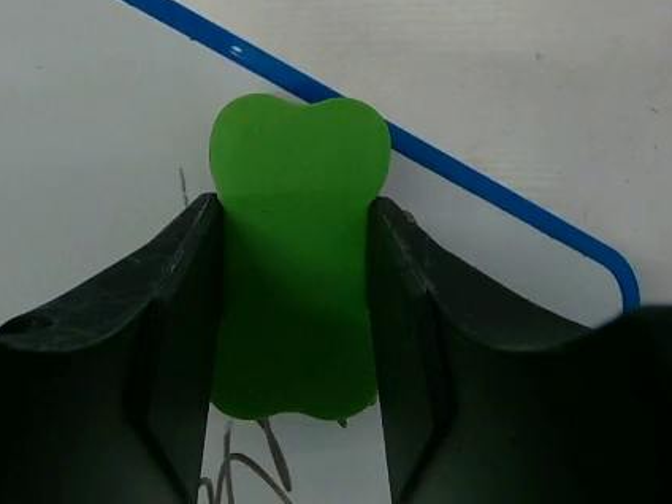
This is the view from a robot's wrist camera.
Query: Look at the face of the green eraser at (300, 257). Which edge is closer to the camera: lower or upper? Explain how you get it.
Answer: Normal (right, down, forward): (0.10, 0.18, -0.98)
Result: Upper.
